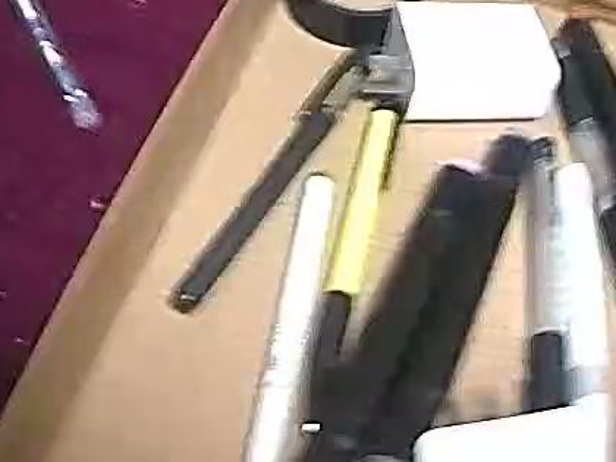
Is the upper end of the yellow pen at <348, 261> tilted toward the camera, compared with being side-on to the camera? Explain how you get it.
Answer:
Ends: upper <386, 102>; lower <308, 418>
Axis, lower to upper (right, down, forward): x=0.22, y=-0.79, z=0.56
Result: Nope.
